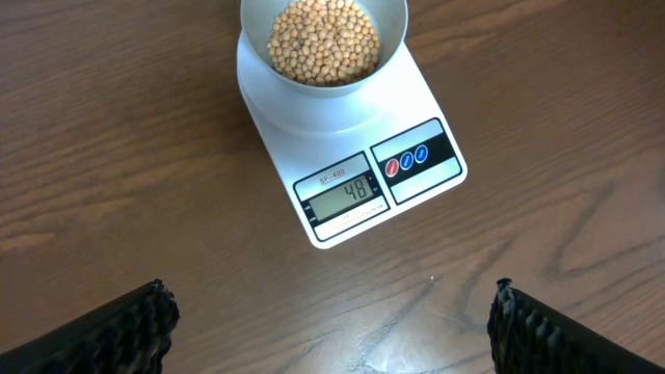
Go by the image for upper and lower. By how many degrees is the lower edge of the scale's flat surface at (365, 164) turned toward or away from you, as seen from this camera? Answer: Toward by 8°
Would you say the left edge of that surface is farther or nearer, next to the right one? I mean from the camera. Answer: Nearer
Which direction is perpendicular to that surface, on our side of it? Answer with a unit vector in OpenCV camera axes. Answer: [0.08, -0.07, -0.99]
